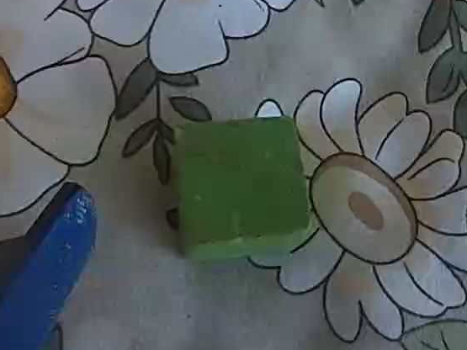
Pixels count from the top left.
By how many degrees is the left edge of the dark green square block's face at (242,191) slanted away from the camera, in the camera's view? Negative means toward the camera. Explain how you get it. Normal (right, down, forward): x=0.07, y=-0.21, z=-0.97
Result: -5
